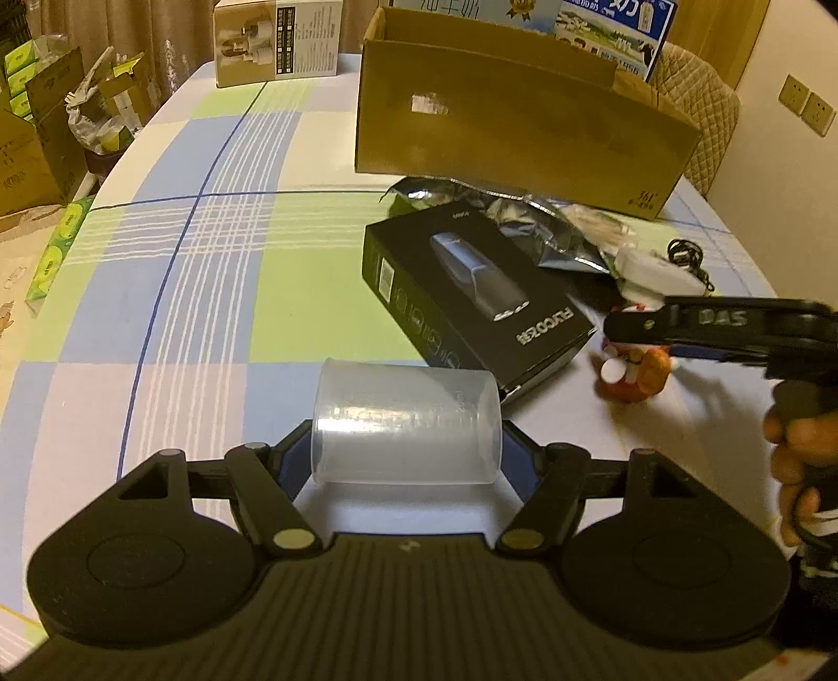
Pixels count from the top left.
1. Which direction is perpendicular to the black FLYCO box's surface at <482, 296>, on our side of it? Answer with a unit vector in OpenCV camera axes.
[0.14, -0.57, -0.81]
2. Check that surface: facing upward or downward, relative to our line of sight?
up
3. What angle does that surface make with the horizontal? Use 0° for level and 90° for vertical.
1°
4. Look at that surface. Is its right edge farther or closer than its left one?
farther
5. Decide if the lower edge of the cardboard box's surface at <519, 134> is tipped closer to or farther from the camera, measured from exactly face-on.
farther
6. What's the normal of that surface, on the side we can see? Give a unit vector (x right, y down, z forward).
[0.03, 0.85, -0.53]
